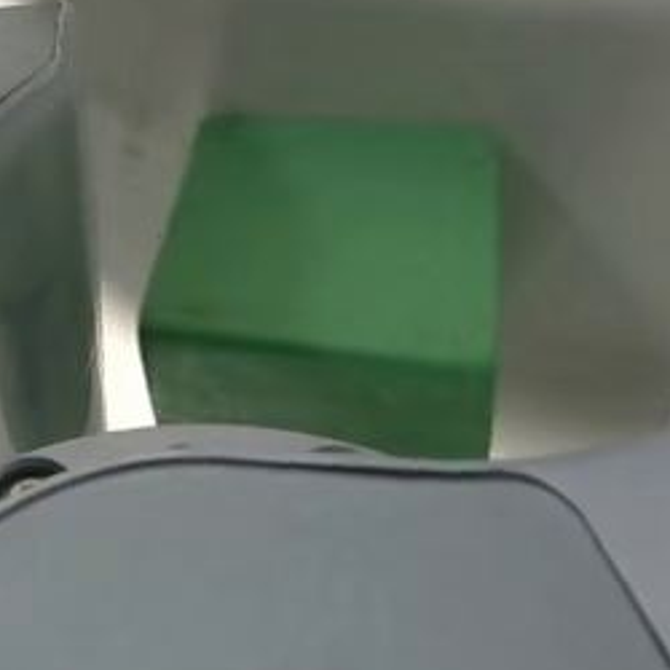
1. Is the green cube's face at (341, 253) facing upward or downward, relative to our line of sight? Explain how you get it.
Normal (right, down, forward): (0.05, -0.64, -0.76)
Result: Upward.
